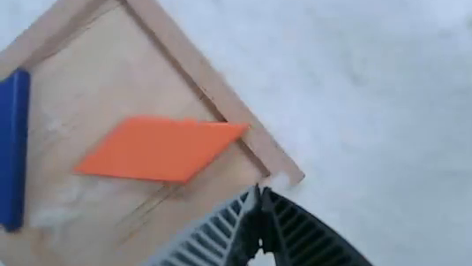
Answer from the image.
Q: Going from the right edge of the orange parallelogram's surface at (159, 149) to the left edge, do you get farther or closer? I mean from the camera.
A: Farther.
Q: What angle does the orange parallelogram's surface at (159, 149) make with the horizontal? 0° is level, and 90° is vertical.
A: 0°.
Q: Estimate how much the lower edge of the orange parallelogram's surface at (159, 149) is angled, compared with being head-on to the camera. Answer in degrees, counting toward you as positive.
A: -7
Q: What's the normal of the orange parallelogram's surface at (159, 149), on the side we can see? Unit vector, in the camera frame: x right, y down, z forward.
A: [-0.09, 0.08, -0.99]
